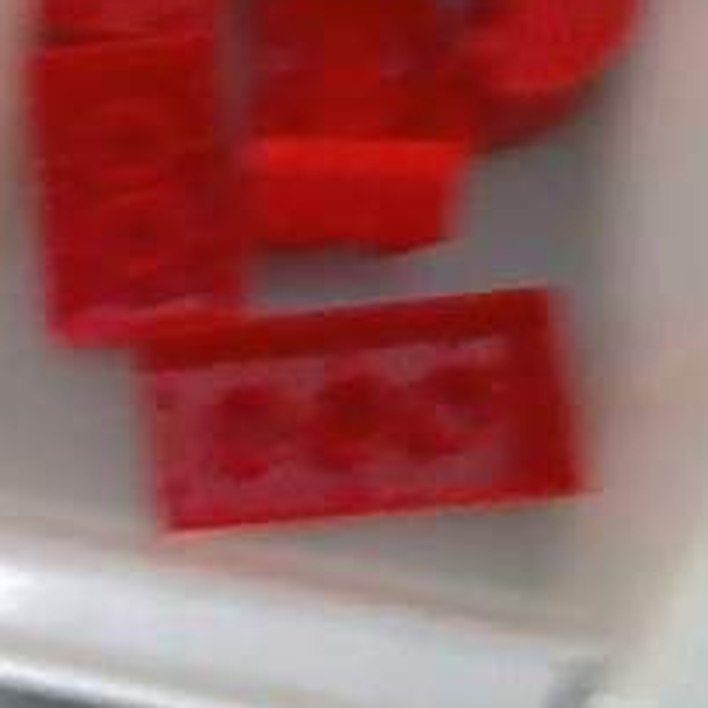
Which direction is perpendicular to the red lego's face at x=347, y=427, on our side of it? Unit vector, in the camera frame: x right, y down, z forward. [0.02, -0.19, -0.98]
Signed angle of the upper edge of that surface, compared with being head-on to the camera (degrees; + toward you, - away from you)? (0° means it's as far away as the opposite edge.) -8
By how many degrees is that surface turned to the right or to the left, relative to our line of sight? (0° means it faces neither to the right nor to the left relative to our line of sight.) Right by 1 degree.
